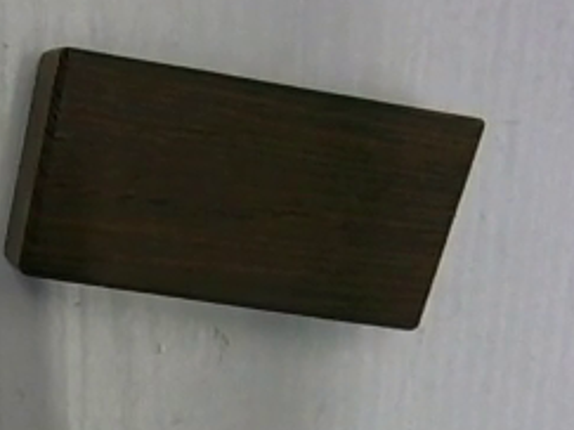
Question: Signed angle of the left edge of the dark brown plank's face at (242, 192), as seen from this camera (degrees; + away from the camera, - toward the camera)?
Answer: -23

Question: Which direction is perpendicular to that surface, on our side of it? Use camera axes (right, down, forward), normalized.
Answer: x=0.42, y=0.17, z=-0.89

